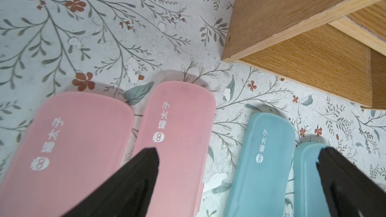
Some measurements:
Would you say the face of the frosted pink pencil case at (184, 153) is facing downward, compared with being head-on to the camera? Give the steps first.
Normal (right, down, forward): x=0.19, y=0.08, z=-0.98
Result: yes
